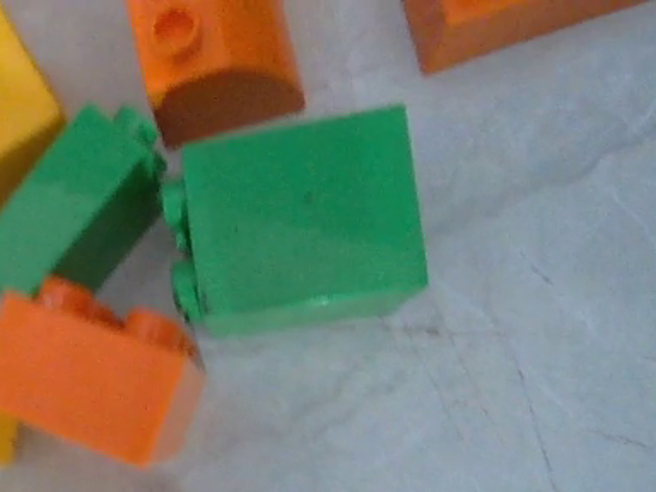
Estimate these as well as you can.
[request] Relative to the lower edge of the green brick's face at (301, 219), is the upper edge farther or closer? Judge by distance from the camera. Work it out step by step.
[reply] Normal (right, down, forward): [0.09, -0.24, -0.97]
Result: farther
